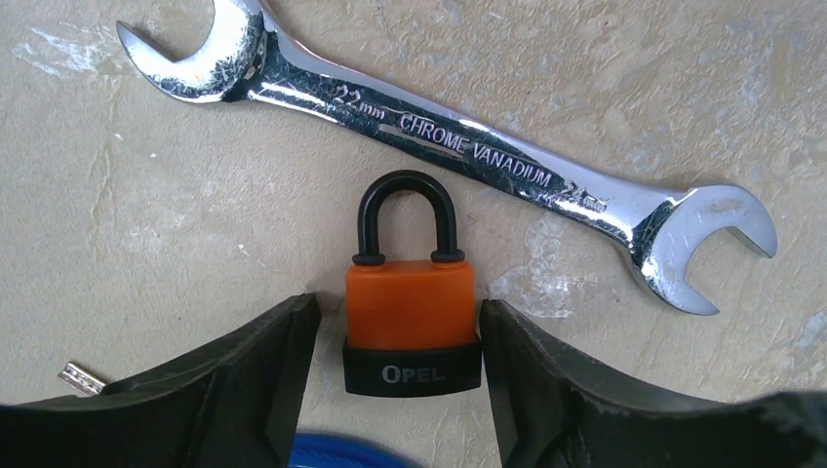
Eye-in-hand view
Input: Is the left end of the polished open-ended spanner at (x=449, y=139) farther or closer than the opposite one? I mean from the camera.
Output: Closer
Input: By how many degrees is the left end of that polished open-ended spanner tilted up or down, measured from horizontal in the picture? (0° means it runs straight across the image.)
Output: 22° up
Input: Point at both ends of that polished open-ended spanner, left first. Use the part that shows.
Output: (x=121, y=5) and (x=764, y=271)
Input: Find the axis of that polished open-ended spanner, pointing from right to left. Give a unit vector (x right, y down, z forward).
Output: x=-0.93, y=-0.35, z=-0.11
